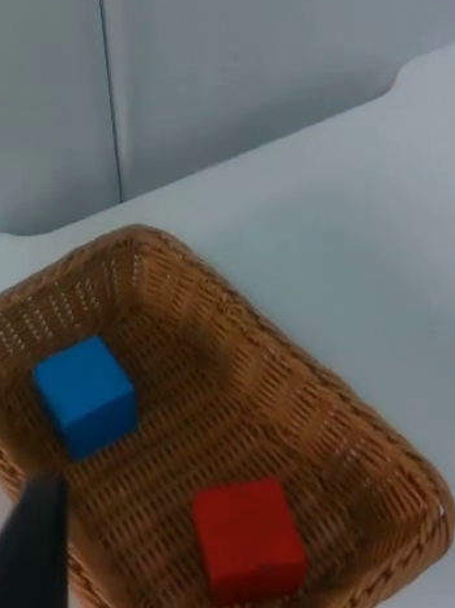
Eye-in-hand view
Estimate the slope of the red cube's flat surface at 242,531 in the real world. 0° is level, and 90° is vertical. 2 deg.
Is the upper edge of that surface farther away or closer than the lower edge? Farther away.
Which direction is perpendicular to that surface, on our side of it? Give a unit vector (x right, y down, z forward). [0.00, -0.62, -0.79]
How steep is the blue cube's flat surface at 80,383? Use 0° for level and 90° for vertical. 3 deg.
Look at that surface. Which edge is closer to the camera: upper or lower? Lower.
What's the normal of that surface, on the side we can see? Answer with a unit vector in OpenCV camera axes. [0.03, -0.61, -0.79]
